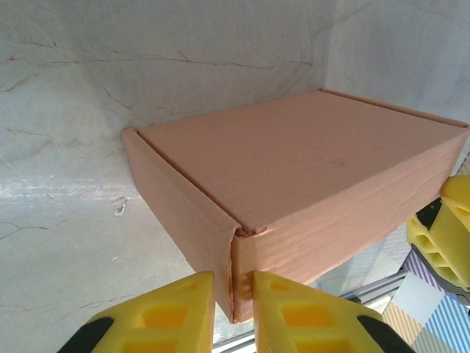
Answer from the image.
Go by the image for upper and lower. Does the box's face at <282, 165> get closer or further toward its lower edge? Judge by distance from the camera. closer
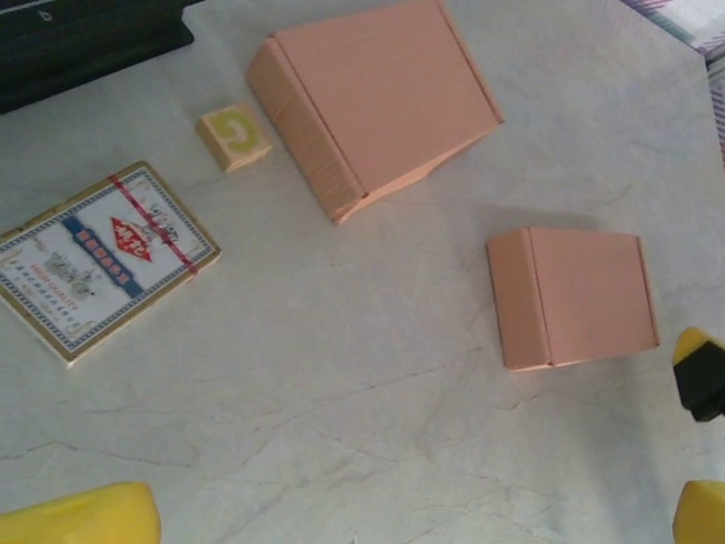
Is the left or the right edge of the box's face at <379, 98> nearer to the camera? the left edge
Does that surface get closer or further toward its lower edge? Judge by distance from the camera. closer
